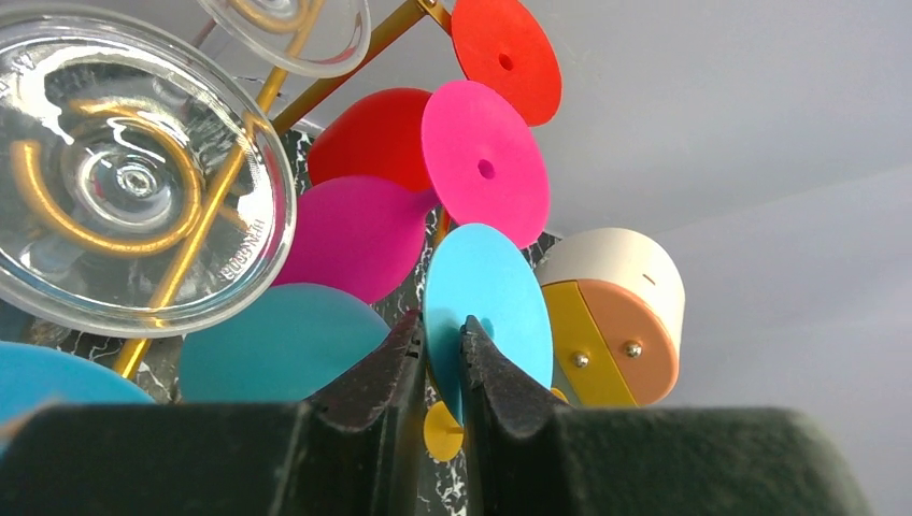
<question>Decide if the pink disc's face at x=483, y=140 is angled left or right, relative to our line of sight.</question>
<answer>right</answer>
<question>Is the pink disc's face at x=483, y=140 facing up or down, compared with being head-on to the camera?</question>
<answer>up</answer>
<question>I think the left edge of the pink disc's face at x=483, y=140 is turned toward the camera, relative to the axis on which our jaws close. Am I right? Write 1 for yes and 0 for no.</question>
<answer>1</answer>
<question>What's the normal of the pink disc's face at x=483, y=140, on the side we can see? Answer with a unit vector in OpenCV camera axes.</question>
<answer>[0.65, -0.26, -0.72]</answer>
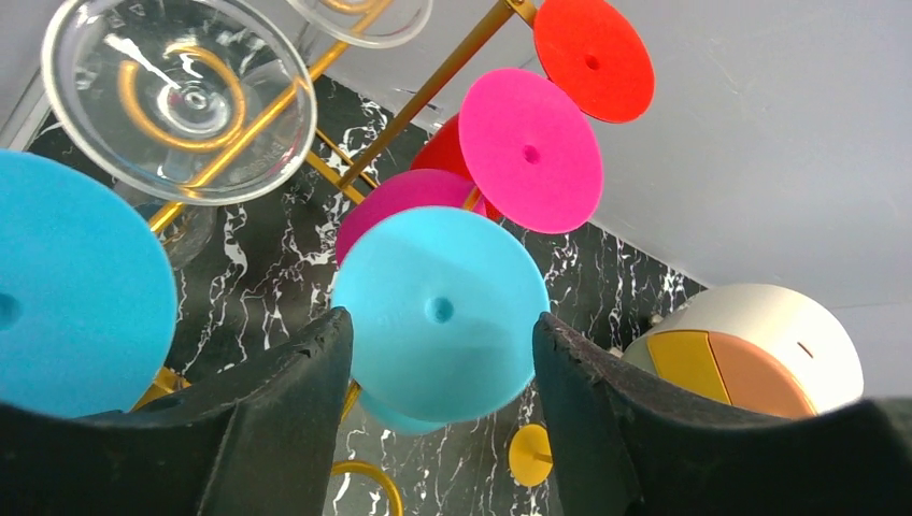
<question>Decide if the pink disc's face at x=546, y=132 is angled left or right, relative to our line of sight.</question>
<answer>right</answer>
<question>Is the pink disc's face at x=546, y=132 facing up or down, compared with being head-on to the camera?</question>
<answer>up</answer>
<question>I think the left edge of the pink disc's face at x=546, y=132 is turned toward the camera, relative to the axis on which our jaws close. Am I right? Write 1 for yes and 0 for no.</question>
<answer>1</answer>
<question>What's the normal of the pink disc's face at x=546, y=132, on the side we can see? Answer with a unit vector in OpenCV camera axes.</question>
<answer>[0.42, -0.22, -0.88]</answer>
